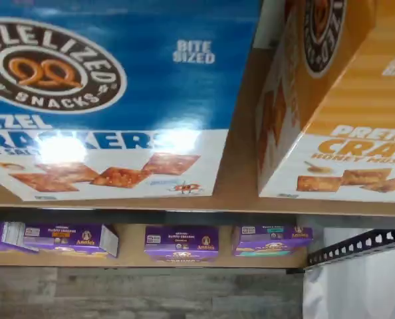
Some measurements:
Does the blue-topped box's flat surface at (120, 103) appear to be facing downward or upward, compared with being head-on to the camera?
Down
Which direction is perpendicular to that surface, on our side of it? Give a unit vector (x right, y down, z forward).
x=0.00, y=0.93, z=-0.36
